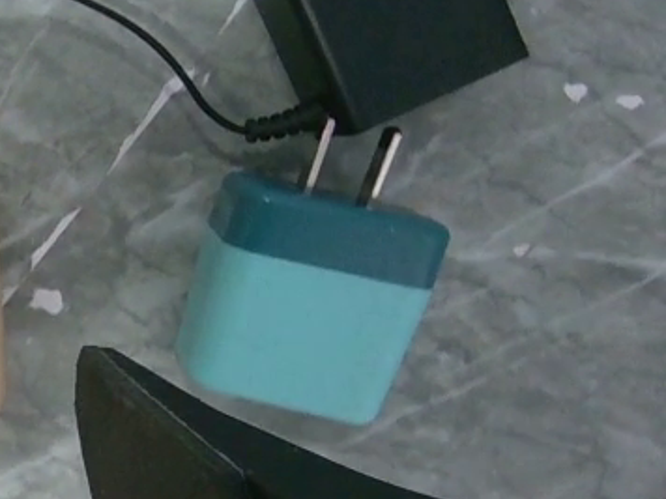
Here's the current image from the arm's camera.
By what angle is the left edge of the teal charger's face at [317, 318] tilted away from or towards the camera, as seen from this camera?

towards by 16°

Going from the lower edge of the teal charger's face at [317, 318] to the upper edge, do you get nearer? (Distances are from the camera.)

yes

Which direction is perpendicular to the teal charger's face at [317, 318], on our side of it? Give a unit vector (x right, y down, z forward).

(0.28, 0.28, -0.92)

